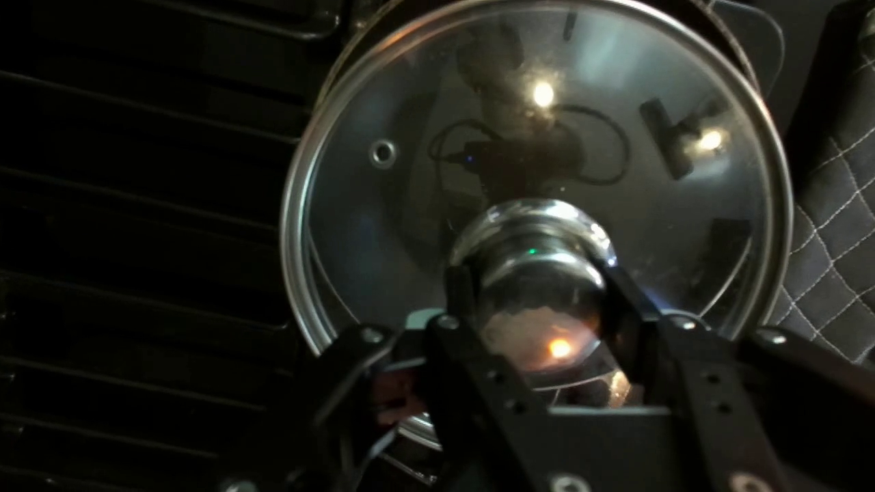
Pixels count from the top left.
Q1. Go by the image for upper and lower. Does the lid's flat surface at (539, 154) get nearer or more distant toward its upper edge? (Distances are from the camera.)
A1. Nearer.

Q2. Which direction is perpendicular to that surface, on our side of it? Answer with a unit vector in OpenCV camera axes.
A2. (-0.04, 0.42, -0.91)

